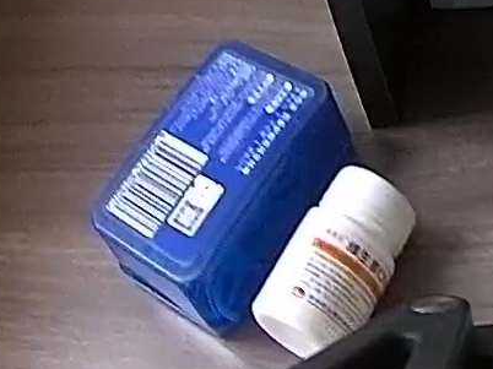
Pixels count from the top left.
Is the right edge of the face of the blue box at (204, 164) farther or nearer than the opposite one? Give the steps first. Normal (right, down, forward): [-0.35, -0.57, -0.75]
Result: Nearer
